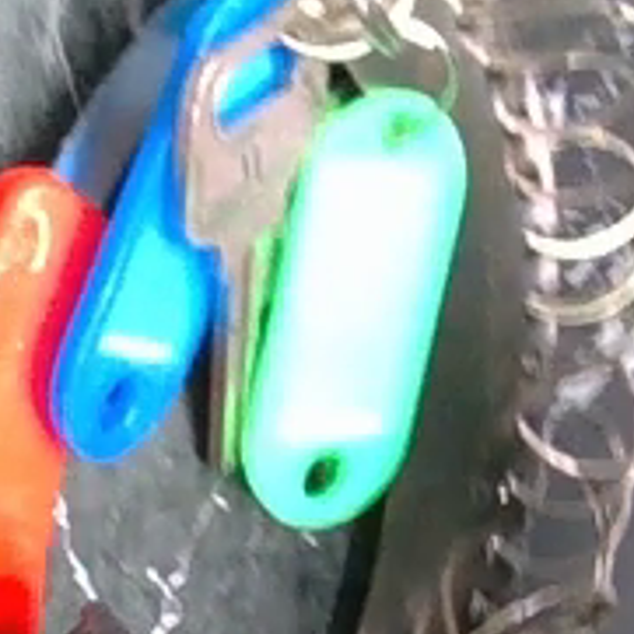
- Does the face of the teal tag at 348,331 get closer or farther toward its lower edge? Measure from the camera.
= Farther.
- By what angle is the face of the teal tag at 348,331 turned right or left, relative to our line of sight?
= Right by 43°.
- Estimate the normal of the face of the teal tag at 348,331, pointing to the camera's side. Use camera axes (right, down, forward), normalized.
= [0.63, 0.31, -0.72]
